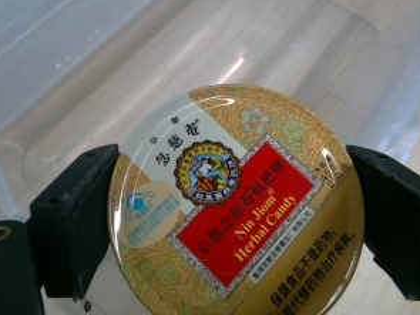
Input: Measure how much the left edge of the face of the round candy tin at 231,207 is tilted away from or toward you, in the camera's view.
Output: Toward by 7°.
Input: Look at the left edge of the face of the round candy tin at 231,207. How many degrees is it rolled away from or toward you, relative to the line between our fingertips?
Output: Toward by 2°.
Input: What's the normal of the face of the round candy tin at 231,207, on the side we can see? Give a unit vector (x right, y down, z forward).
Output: x=0.05, y=-0.17, z=-0.98
